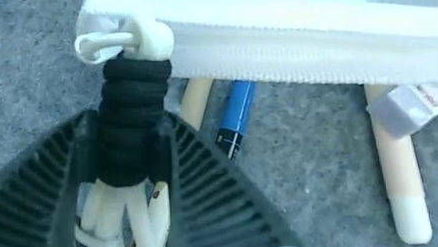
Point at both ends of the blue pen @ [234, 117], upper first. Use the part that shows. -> [244, 80] and [223, 156]
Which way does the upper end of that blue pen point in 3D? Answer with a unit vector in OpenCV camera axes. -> (0.28, -0.92, 0.29)
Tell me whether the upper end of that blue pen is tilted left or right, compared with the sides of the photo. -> right
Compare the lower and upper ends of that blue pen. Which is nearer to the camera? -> lower
